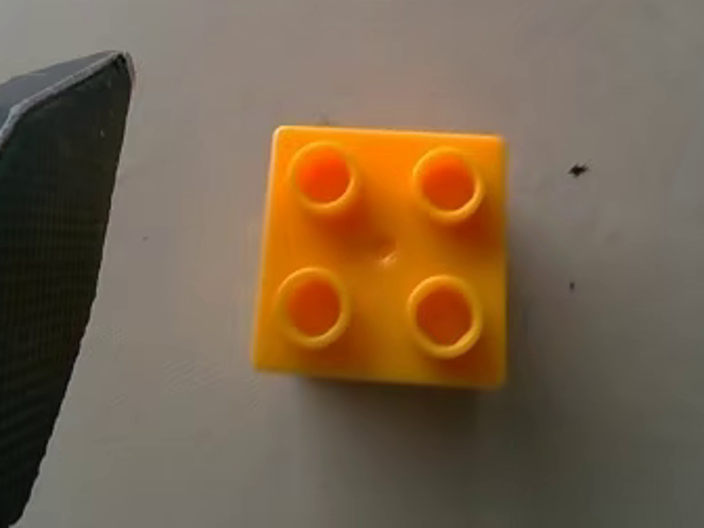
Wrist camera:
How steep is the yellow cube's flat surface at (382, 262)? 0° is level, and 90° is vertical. 4 degrees.
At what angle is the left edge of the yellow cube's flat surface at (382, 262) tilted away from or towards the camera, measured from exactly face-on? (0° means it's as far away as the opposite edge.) 4 degrees away.
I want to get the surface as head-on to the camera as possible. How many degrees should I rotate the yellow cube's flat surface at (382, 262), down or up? Turn it 6 degrees down.
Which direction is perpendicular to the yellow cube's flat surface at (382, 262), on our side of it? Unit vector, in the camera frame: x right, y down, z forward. [-0.11, -0.10, -0.99]
